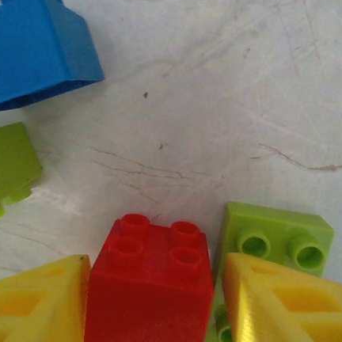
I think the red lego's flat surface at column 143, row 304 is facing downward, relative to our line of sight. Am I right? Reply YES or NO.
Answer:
YES
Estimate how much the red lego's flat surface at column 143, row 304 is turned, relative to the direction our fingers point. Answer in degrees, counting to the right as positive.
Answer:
-3
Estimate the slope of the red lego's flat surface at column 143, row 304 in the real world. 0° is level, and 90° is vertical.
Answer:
2 degrees
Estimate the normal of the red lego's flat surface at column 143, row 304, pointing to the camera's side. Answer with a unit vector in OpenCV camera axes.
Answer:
x=0.00, y=0.29, z=-0.96
